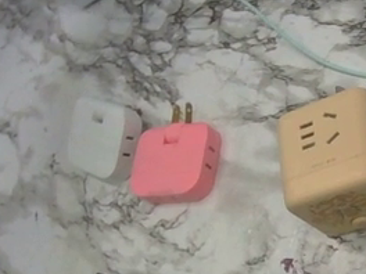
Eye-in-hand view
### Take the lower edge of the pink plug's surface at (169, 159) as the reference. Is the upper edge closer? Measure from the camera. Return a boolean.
false

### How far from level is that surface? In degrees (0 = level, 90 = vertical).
1°

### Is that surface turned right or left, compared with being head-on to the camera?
left

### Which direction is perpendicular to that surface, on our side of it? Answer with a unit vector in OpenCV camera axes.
(-0.62, -0.42, -0.66)

